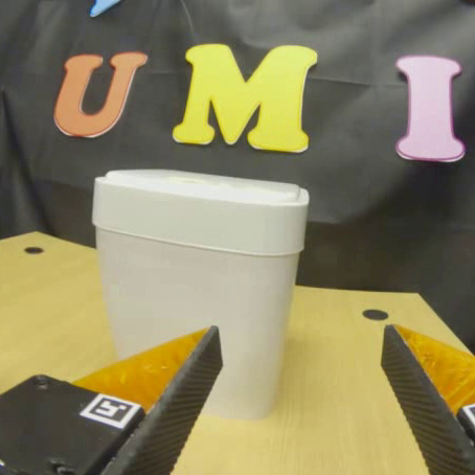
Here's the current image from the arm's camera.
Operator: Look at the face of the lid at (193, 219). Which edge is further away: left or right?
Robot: Left.
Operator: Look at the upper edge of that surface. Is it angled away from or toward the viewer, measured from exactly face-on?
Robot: Toward.
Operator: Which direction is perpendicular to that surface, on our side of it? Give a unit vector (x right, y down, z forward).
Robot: x=-0.20, y=0.28, z=-0.94
